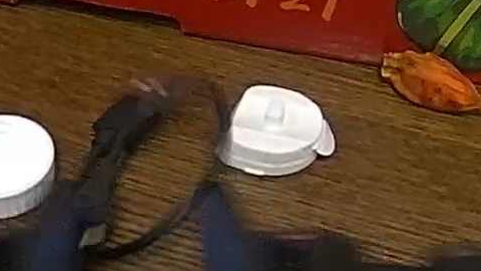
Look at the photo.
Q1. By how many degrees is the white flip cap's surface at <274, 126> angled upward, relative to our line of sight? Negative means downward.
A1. 45

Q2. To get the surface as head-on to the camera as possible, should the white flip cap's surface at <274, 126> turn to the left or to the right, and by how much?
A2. Turn it 5° to the left

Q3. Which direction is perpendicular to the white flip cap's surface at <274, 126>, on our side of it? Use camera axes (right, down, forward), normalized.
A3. x=0.04, y=-0.70, z=-0.71

